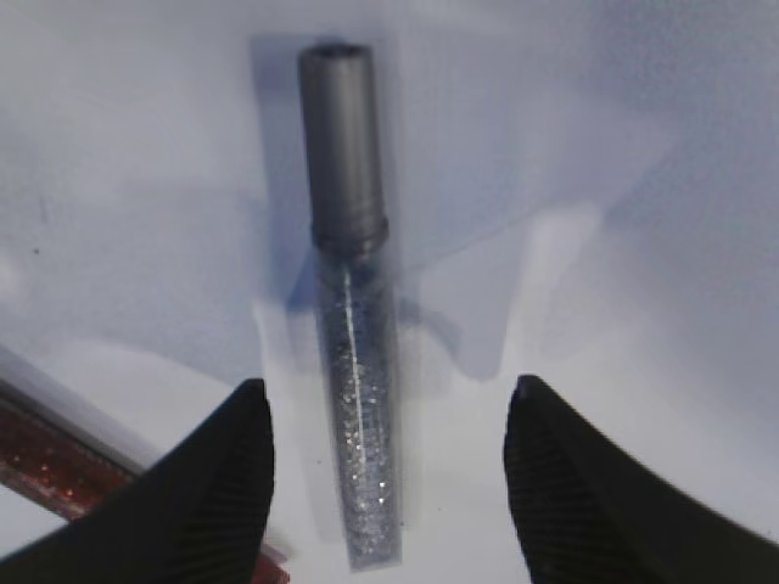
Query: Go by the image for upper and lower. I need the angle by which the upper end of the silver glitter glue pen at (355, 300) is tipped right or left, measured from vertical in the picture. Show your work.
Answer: Ends: upper (335, 45); lower (375, 567)
Result: 4 deg left
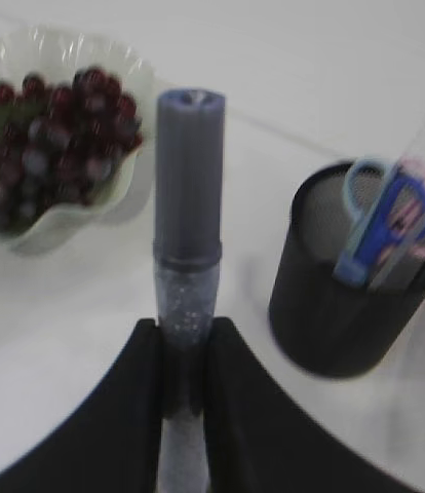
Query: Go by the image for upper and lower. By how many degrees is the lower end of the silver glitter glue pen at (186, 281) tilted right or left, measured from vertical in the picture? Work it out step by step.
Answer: Ends: lower (182, 492); upper (190, 89)
Result: 1 deg left
